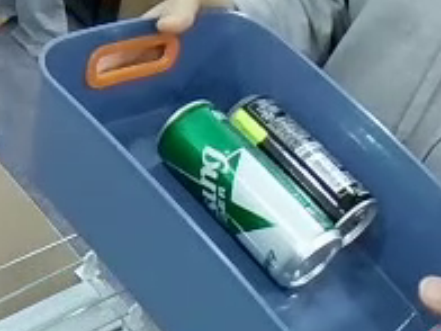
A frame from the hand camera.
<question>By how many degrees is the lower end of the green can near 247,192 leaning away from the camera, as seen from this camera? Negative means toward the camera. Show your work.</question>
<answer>Ends: lower 317,275; upper 175,112
Axis, upper to lower (right, down, forward): [0.60, 0.69, -0.40]
Result: -21</answer>
